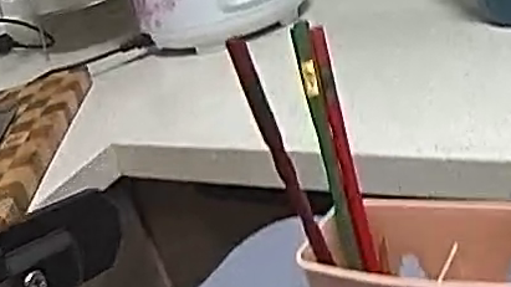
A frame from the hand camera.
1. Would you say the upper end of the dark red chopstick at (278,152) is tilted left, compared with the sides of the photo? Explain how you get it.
Ends: upper (233,37); lower (328,266)
Result: yes
